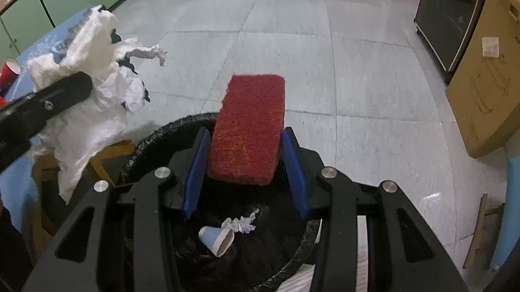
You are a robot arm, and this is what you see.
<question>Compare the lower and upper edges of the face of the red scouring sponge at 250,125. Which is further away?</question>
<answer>Upper.</answer>
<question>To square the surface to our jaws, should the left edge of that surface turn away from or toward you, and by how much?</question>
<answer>Turn it toward me by 8 deg.</answer>
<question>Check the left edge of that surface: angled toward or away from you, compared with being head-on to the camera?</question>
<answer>Away.</answer>
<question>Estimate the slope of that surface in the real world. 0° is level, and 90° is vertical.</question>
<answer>4 deg.</answer>
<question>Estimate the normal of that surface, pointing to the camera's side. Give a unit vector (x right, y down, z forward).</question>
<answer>(-0.09, -0.50, -0.86)</answer>
